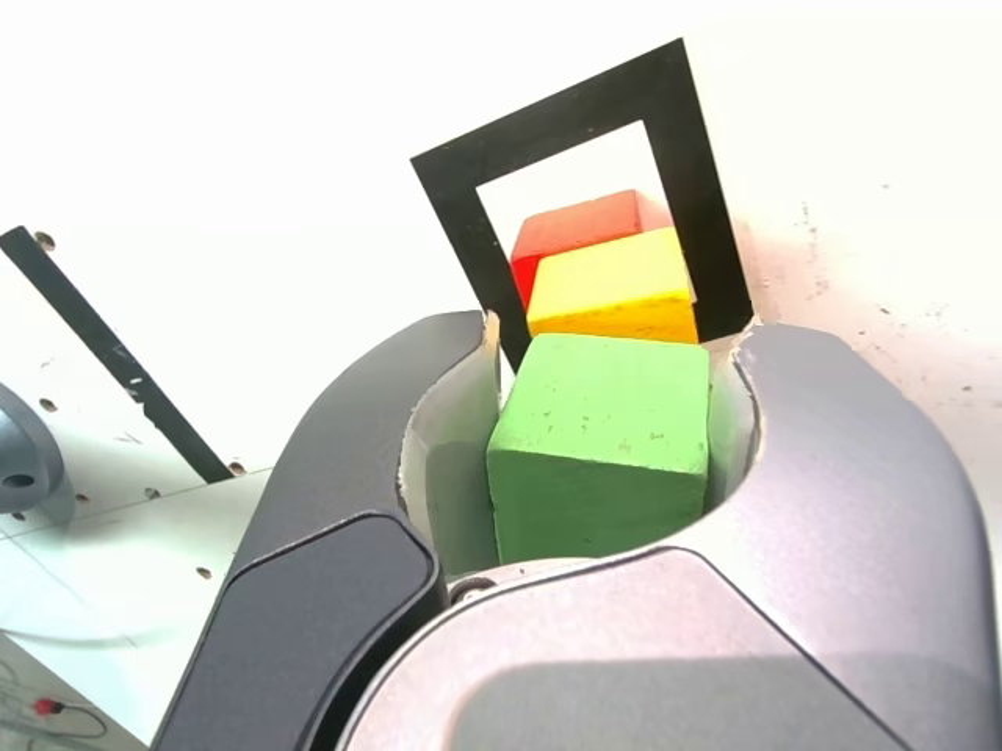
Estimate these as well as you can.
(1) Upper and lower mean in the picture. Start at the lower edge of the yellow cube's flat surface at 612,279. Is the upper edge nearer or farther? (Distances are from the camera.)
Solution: Farther.
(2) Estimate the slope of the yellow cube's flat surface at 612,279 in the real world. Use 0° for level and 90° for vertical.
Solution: 84°.
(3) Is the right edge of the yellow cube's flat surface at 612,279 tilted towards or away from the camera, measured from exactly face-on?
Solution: Towards the camera.
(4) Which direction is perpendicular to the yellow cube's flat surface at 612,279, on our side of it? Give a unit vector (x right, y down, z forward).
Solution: [-0.30, -0.77, -0.56]
